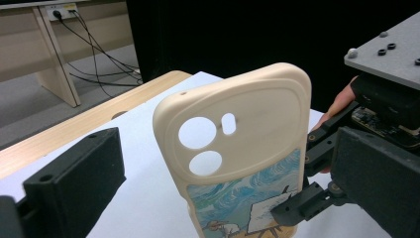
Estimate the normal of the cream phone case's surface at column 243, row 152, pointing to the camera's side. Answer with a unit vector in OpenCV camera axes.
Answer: x=0.27, y=0.50, z=-0.82
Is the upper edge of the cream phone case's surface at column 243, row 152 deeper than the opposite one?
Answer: no
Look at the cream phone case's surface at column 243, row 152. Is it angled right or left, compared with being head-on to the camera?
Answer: right
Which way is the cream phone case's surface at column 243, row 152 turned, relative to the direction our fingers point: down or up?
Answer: down
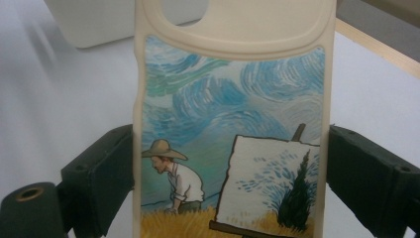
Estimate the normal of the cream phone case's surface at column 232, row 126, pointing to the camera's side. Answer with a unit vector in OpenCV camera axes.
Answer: x=0.03, y=0.00, z=-1.00
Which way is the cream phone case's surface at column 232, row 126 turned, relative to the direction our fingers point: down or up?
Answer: up
